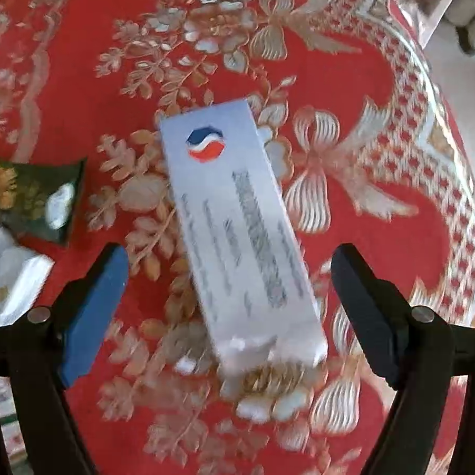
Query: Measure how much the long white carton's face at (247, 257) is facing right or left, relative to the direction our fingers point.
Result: Left by 12 degrees.
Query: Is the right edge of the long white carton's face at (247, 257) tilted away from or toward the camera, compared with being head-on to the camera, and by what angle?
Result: Toward the camera by 6 degrees.
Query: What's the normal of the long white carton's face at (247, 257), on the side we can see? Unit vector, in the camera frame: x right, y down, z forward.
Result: [-0.13, -0.12, -0.98]
